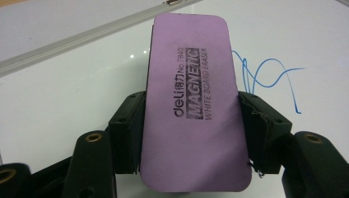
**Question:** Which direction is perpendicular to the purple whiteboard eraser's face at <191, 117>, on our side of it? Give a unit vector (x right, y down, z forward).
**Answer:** (0.05, -0.42, -0.91)

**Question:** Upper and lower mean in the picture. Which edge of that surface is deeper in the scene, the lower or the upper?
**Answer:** Upper

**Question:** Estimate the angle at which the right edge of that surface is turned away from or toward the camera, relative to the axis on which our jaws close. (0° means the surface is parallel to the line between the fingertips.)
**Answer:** Away by 3°

